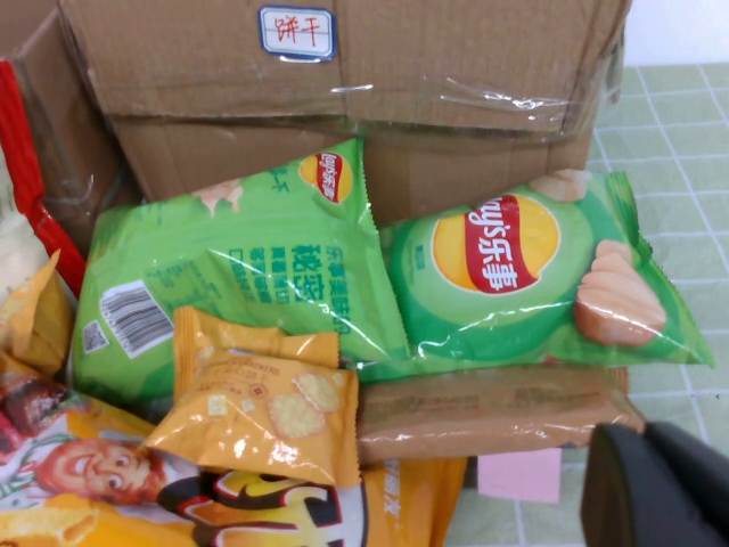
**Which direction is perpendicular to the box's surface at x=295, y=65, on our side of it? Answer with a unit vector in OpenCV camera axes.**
x=-0.18, y=0.72, z=-0.67

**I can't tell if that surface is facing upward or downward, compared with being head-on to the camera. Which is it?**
down

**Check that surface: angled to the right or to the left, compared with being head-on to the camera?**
left

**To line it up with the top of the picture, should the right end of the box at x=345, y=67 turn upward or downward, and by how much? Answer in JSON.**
{"turn": "up", "degrees": 2}

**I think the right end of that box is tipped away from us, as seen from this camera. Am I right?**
no

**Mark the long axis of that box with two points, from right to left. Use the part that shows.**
x=619, y=74 and x=65, y=57

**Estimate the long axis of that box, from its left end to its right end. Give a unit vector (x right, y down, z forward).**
x=0.98, y=0.08, z=-0.16

